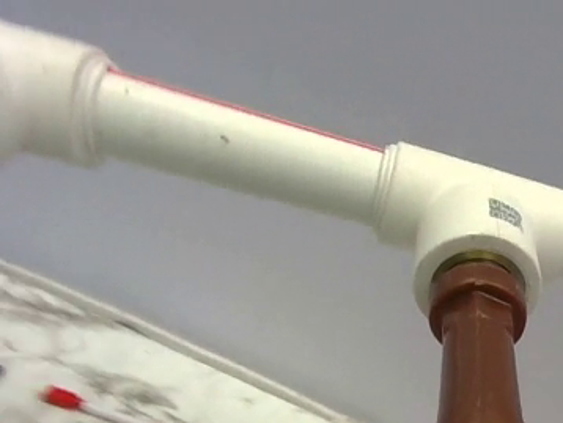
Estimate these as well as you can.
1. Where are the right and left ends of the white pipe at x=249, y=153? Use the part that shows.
x=378, y=190 and x=96, y=108
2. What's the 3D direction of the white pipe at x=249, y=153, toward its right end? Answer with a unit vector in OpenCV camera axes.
[0.97, 0.23, -0.08]
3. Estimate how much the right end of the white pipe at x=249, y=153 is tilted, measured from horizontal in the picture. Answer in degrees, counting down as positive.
16
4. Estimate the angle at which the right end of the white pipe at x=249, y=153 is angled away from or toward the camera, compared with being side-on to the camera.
toward the camera by 8°
